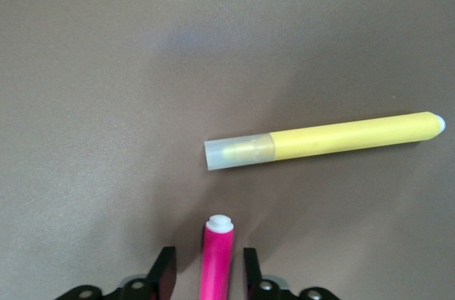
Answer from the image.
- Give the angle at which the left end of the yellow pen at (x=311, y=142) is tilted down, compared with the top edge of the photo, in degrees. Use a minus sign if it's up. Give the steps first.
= Ends: left (x=206, y=156); right (x=445, y=123)
Result: 8
